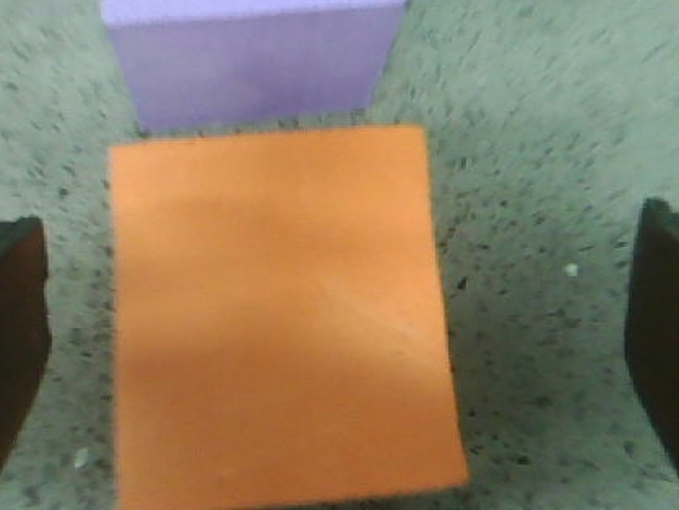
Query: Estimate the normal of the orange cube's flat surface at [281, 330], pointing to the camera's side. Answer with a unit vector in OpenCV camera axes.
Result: [0.07, -0.19, -0.98]
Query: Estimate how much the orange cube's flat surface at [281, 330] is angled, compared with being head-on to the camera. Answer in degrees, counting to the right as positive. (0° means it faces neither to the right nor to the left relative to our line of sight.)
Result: 0
